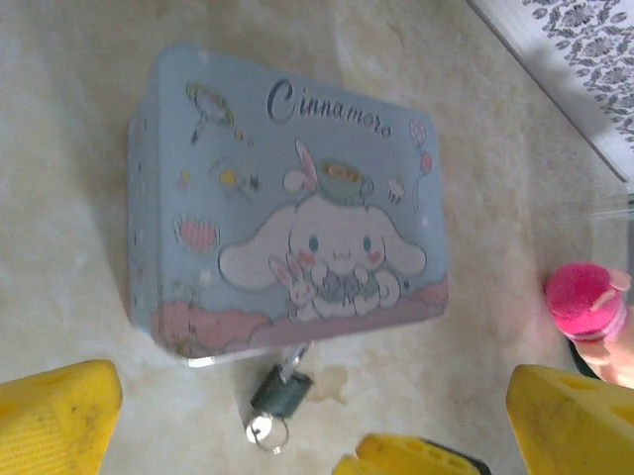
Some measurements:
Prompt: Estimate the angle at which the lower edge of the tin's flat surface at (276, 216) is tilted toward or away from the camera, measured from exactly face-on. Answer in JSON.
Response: {"direction": "toward", "degrees": 10}

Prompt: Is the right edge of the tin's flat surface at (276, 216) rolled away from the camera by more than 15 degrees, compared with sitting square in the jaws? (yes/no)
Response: yes

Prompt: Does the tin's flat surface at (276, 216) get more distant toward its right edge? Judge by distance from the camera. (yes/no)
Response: yes

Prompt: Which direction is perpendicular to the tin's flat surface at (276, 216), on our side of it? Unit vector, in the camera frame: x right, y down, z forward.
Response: (0.59, -0.10, -0.80)

